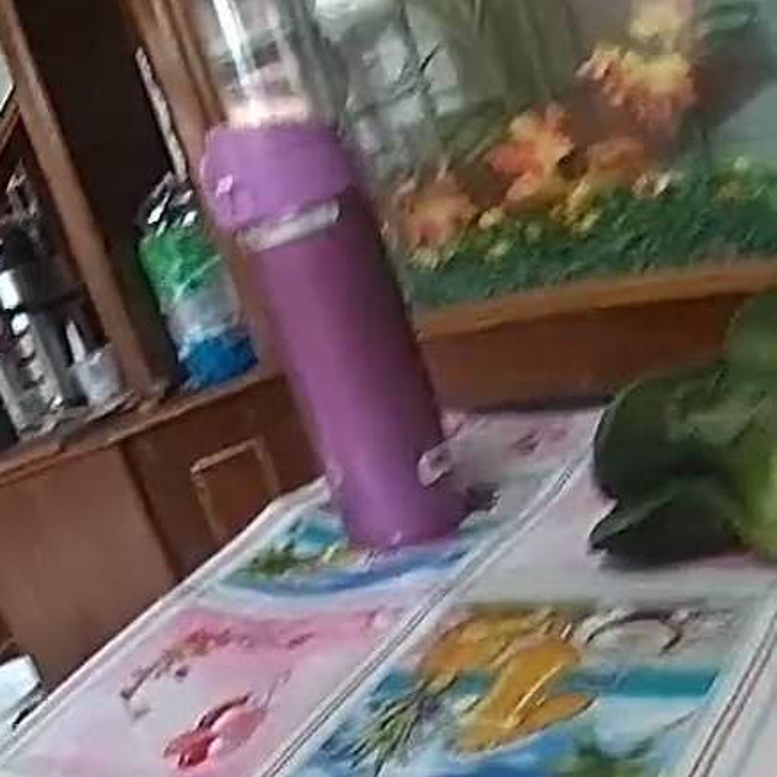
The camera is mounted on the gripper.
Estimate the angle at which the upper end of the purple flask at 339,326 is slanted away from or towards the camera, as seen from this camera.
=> 7° towards
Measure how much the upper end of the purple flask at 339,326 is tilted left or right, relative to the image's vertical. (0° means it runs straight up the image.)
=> 17° left
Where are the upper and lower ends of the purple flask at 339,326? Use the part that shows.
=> 271,108 and 408,549
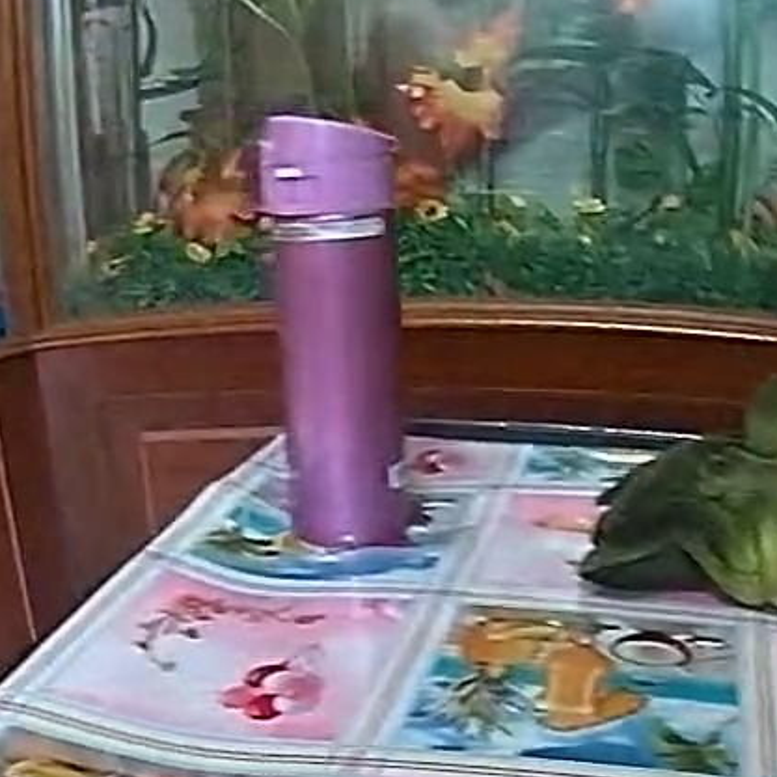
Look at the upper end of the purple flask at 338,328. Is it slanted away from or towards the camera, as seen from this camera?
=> Towards
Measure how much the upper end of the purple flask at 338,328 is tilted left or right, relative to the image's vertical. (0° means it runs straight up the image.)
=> 2° left
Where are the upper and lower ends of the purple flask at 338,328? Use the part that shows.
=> 331,112 and 348,547
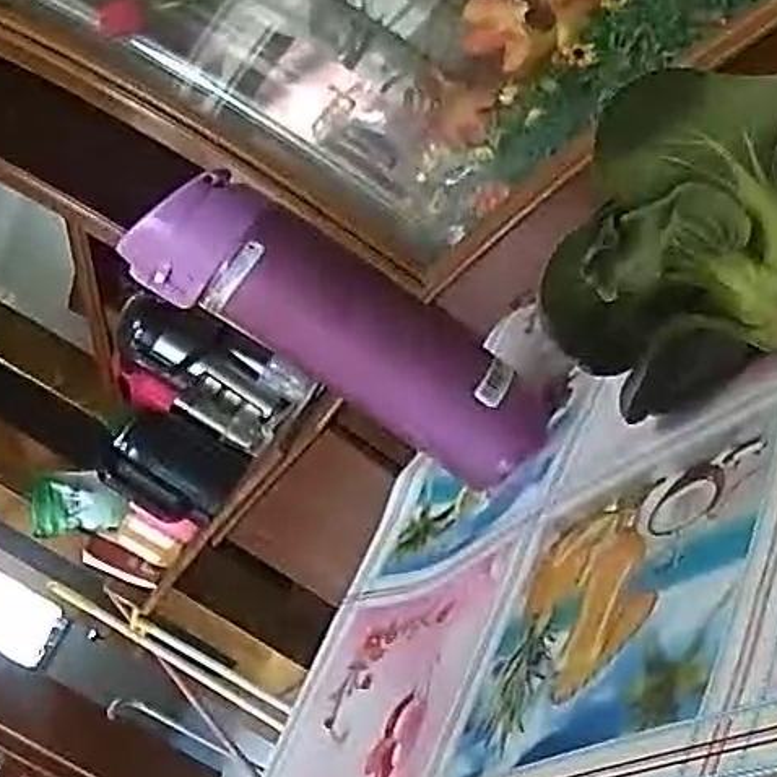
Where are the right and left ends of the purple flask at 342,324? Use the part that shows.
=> 529,461 and 150,201
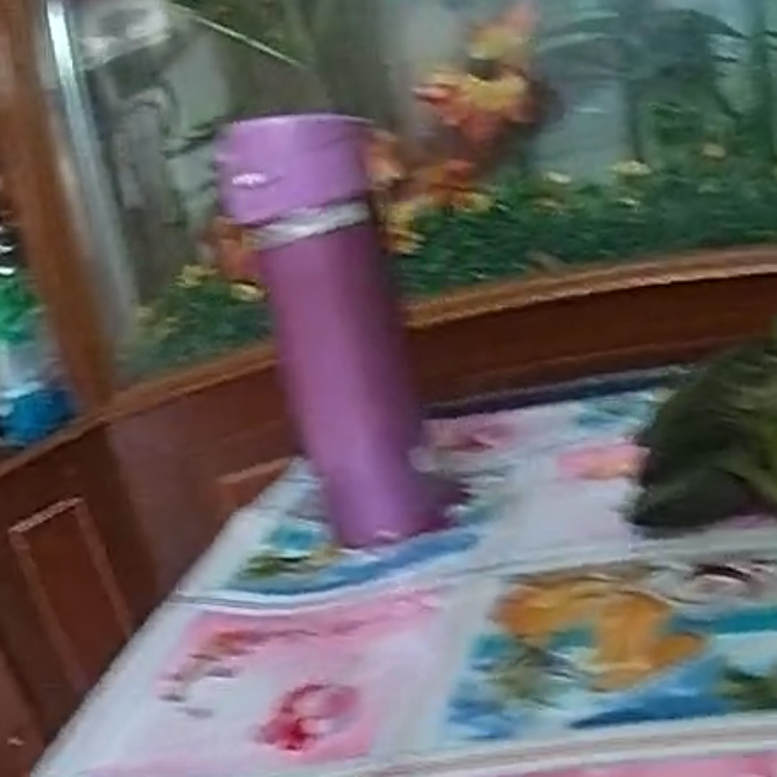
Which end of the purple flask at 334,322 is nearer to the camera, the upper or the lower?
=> Upper
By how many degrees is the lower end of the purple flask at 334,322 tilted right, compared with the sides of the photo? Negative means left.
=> 14
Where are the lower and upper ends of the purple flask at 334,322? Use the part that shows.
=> 393,541 and 286,107
